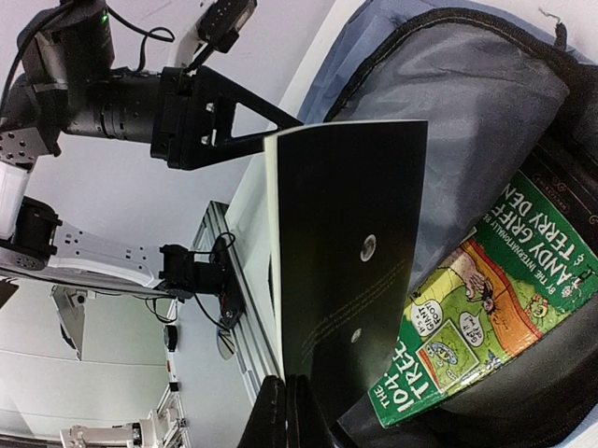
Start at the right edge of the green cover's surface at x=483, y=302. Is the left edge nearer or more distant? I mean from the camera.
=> More distant.
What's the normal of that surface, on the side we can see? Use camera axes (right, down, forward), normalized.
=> [-0.84, -0.18, -0.51]
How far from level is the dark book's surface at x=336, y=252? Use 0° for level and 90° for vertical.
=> 69 degrees.
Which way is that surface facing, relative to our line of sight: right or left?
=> Right.
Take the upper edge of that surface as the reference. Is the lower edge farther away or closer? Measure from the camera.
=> Farther away.
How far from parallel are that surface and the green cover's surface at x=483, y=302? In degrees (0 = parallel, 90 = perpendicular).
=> 69 degrees.
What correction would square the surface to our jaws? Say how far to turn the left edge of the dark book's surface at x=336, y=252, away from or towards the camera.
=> Turn it 47 degrees away from the camera.
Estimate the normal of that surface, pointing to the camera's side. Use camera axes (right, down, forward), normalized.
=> [0.74, 0.25, -0.62]
